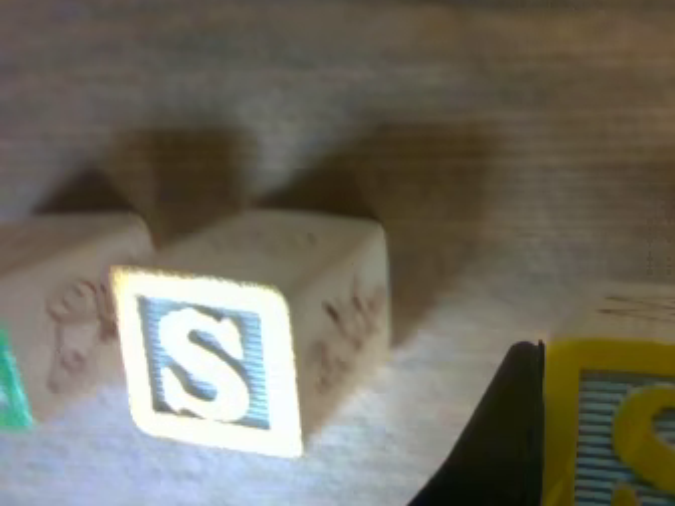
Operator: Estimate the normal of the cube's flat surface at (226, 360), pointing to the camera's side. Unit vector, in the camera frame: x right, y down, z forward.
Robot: x=-0.46, y=0.36, z=-0.81
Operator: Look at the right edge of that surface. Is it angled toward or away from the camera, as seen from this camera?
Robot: Toward
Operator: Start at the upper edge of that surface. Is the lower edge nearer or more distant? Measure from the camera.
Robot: More distant
